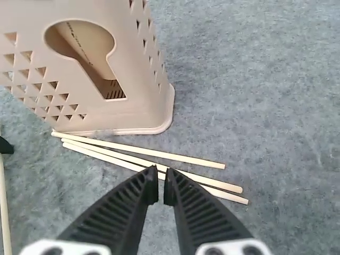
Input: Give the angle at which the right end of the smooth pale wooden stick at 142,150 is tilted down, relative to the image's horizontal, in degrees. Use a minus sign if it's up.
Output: 11
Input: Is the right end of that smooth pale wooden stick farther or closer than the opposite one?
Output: Closer.
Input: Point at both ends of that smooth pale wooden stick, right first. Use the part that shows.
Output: 225,166 and 51,133
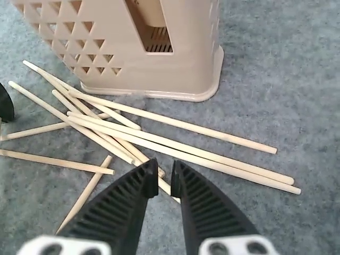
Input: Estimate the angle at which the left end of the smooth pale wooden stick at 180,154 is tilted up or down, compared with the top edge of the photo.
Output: Up by 18°.
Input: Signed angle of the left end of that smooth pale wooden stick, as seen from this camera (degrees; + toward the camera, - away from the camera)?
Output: -19
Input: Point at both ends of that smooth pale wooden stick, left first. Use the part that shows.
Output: 67,118 and 300,193
